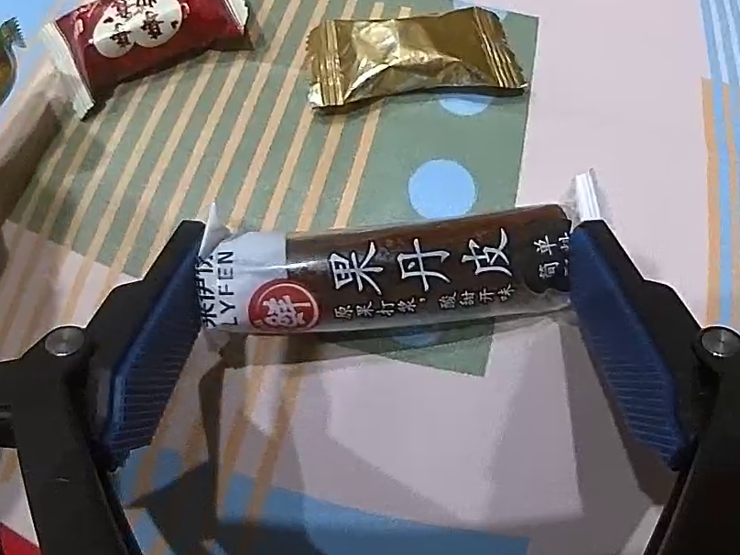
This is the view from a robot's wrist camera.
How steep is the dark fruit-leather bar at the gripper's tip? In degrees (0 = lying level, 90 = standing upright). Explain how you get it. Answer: Ends: left x=200, y=290; right x=578, y=254
Axis, right to left (right, down, forward): x=-0.99, y=0.09, z=-0.12
Up: x=-0.02, y=-0.26, z=-0.97
Result: 6°
